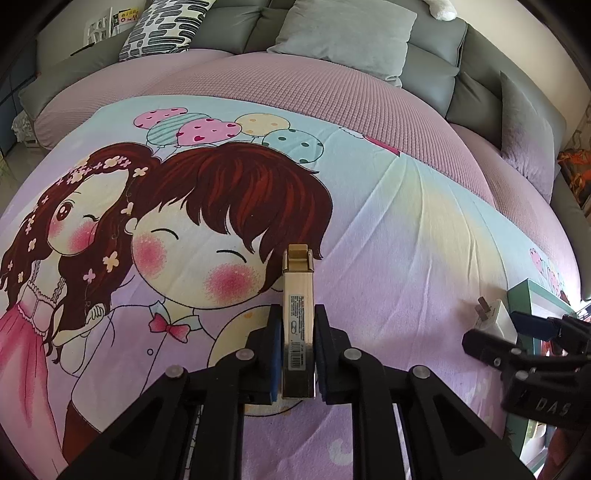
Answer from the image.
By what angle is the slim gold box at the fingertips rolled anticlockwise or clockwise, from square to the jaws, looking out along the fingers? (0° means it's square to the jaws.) 1° clockwise.
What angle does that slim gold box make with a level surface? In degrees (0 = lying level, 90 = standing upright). 0°.
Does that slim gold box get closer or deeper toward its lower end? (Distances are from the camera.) Closer.
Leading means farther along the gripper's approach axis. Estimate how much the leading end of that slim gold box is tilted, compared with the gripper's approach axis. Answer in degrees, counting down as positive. -47
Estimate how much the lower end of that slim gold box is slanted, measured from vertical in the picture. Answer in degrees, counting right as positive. 0
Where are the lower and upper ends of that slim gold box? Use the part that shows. column 297, row 397 and column 299, row 243
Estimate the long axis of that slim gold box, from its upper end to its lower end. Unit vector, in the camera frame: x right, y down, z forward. [-0.01, 0.85, -0.52]
